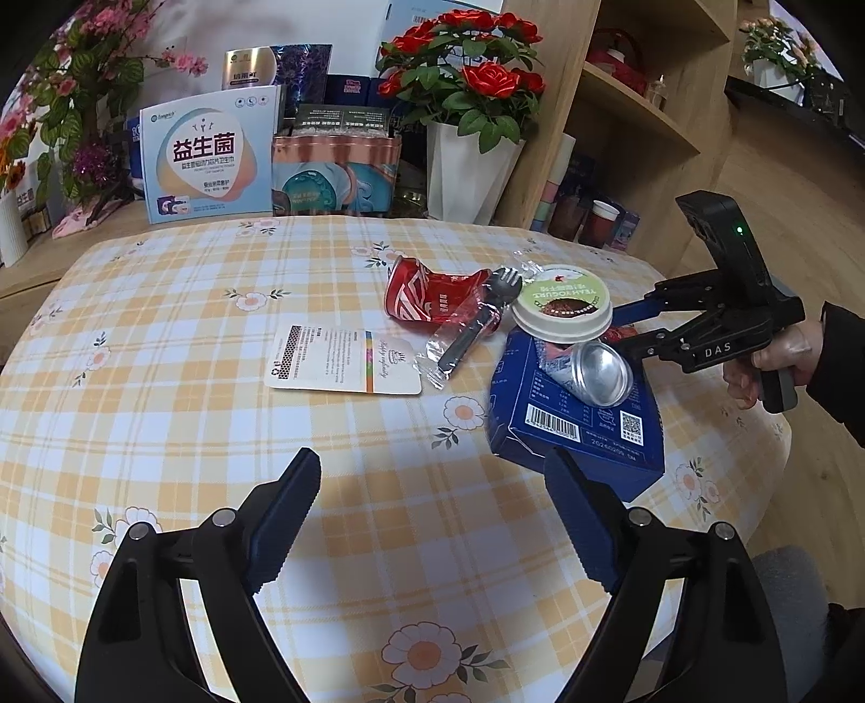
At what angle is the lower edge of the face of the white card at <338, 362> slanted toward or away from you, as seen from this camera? toward me by 44°
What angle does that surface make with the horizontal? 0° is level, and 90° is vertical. 1°
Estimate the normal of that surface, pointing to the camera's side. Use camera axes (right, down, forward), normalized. [0.23, -0.71, -0.66]
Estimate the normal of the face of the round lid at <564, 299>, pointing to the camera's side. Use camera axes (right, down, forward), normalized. [-0.20, -0.66, -0.72]
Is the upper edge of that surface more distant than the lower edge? yes
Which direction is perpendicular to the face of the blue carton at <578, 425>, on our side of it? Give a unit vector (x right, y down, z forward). [0.24, -0.77, -0.60]
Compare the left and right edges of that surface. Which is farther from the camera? the right edge
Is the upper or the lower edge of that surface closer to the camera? the lower edge
